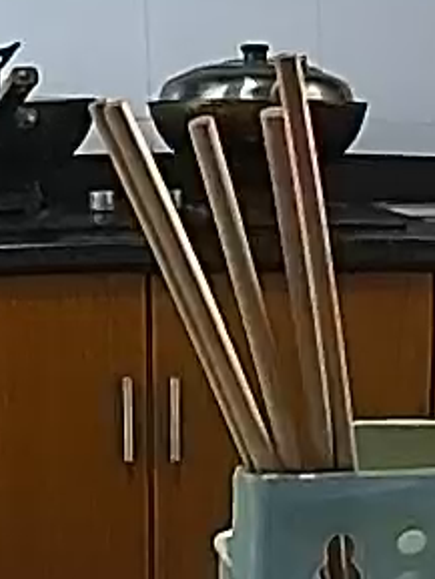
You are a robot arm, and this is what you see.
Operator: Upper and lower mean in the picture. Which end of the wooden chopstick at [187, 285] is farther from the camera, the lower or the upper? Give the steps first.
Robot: Ends: lower [266, 474]; upper [104, 99]
Axis, upper to lower (right, down, forward): x=0.37, y=0.90, z=0.23
Result: the lower end
